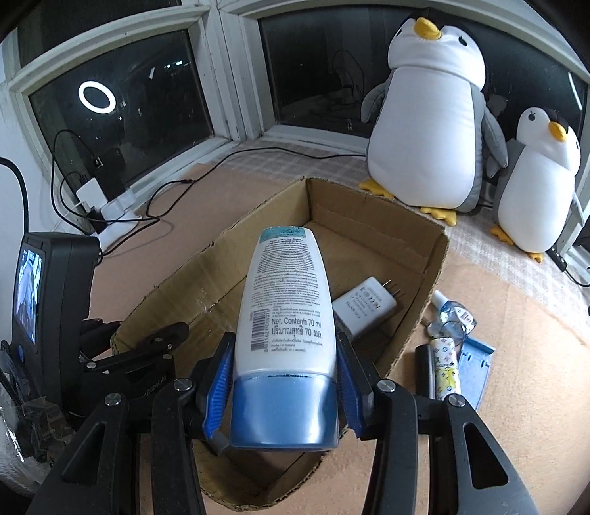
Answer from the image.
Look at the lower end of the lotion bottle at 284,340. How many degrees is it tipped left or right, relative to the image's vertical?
2° left
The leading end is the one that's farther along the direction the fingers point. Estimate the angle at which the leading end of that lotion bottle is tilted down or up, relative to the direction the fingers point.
35° up
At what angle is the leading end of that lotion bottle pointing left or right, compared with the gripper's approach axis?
3° right
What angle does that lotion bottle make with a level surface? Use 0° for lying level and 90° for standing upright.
1°
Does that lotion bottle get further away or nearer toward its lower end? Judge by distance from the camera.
Nearer
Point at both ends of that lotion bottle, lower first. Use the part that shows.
279,452 and 289,226
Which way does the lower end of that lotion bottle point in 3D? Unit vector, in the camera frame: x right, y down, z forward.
x=-0.01, y=0.72, z=-0.69
